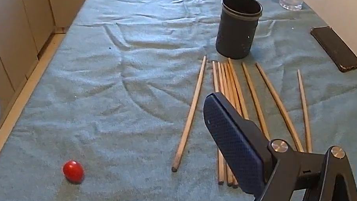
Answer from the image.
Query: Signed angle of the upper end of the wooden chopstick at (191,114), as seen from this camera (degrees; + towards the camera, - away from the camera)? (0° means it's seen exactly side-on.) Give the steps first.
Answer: Ends: upper (205,55); lower (172,172)
Axis, lower to upper (right, down, forward): [0.22, -0.70, 0.68]
Result: -43
